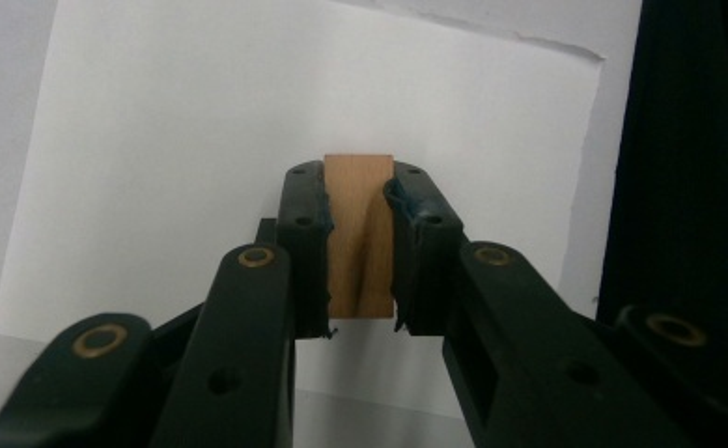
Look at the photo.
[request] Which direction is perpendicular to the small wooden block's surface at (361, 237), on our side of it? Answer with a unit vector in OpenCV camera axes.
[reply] x=0.07, y=0.06, z=-1.00
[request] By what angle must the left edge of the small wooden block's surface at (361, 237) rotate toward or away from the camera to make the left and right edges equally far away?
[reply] turn it 3° away from the camera
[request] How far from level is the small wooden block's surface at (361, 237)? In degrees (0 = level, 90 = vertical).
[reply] 4°
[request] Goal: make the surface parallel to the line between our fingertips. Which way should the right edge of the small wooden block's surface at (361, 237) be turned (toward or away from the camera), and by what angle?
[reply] turn it 1° away from the camera
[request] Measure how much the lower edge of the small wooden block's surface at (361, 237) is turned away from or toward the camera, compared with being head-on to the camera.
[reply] 5° away
